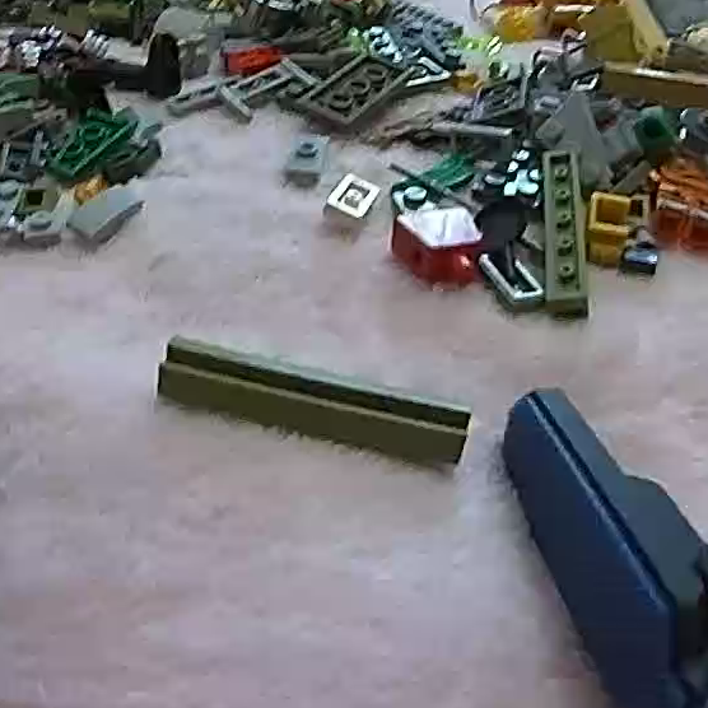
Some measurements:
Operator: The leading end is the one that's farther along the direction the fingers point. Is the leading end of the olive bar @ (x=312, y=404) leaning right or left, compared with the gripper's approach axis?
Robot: Left.
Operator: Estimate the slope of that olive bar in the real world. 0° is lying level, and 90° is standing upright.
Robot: 2°.
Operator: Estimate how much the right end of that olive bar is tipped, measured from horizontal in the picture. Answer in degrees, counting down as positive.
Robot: 15
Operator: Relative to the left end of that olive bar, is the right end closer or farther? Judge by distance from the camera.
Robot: Closer.
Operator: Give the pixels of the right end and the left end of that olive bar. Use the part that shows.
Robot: (x=466, y=443) and (x=160, y=360)
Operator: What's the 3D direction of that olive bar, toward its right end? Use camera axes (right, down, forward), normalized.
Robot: [0.96, 0.24, -0.16]
